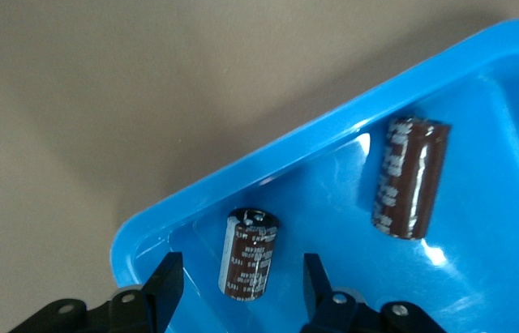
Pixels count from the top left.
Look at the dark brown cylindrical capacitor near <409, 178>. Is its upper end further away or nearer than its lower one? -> Nearer
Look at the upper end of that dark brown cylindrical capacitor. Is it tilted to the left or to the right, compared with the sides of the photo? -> Right
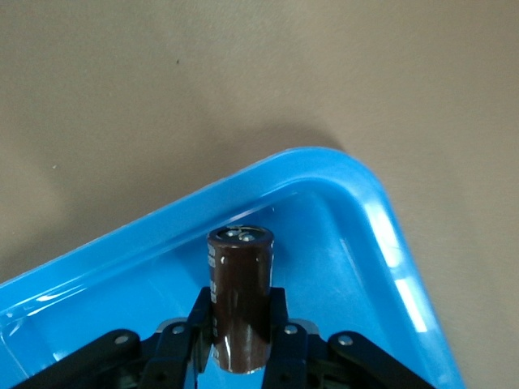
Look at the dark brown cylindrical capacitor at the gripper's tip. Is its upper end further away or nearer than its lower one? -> Nearer
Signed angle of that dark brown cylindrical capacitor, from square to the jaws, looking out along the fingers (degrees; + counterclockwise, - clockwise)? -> -1
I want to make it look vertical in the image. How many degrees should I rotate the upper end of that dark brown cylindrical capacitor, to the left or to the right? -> 0 degrees
